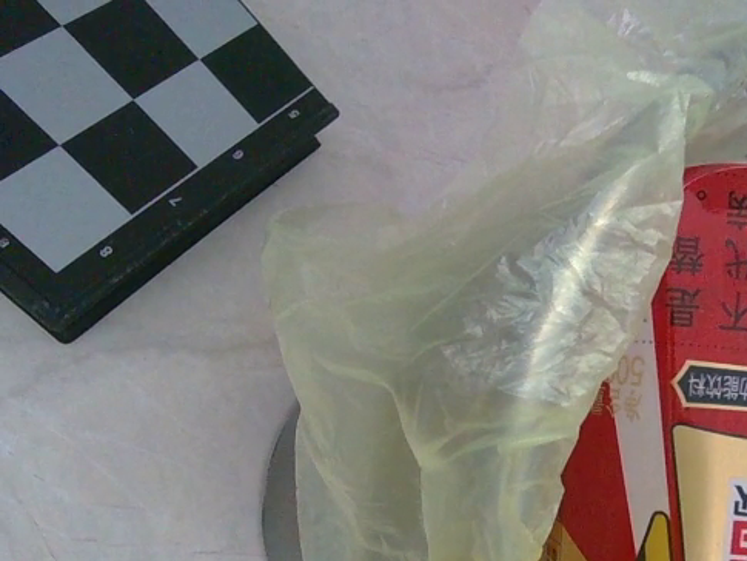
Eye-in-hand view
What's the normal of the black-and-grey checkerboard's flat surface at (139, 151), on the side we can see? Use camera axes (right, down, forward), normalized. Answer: [0.34, -0.24, -0.91]
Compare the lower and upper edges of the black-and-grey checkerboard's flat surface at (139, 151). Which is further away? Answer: The upper edge.
